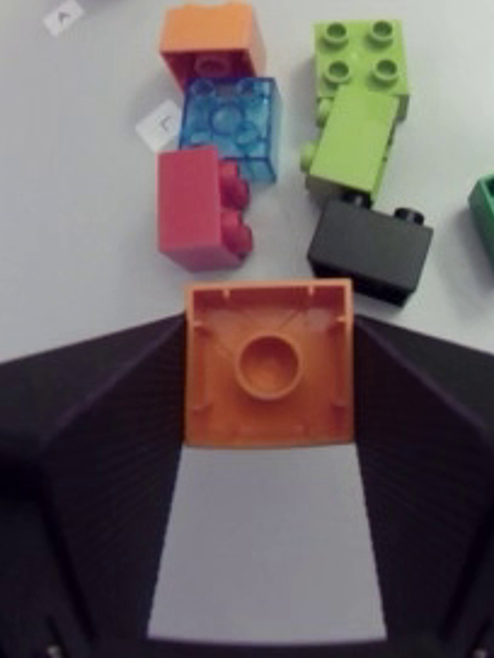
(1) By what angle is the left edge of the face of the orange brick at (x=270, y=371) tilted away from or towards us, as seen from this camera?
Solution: 3 degrees away
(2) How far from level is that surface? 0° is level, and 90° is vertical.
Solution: 10 degrees
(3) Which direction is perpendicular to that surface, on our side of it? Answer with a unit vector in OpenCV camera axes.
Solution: (-0.09, 0.05, -0.99)
